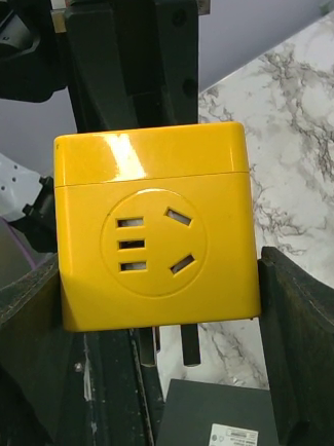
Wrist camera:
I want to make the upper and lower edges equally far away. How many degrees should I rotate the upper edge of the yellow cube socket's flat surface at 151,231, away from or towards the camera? Turn it towards the camera by 4°
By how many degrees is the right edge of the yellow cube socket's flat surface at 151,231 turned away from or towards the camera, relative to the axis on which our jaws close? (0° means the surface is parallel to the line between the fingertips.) Away by 1°
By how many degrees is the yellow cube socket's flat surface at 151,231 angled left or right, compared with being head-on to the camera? Left by 5°
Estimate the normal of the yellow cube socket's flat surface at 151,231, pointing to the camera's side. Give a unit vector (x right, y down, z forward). (-0.05, -0.10, -0.99)
